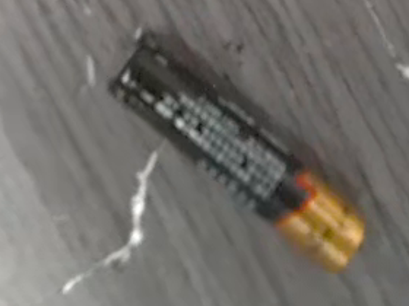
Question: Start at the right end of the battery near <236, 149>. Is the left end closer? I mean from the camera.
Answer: Yes.

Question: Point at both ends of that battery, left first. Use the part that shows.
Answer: <127, 53> and <355, 254>

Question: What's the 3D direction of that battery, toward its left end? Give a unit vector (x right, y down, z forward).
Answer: [-0.77, -0.60, -0.22]

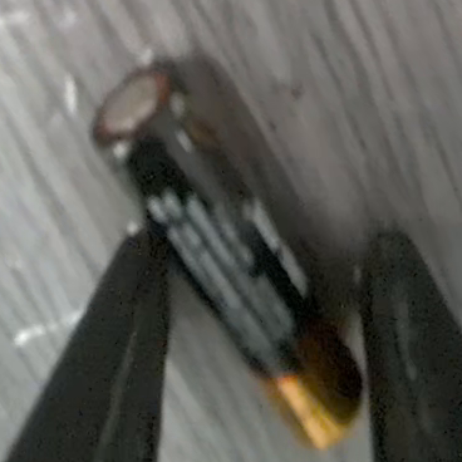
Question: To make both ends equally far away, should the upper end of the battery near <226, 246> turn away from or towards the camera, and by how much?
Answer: Turn it 34° away from the camera.

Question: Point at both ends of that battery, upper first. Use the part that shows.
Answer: <121, 82> and <346, 434>

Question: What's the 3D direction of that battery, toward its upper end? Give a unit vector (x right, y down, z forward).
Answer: [-0.51, -0.67, -0.53]

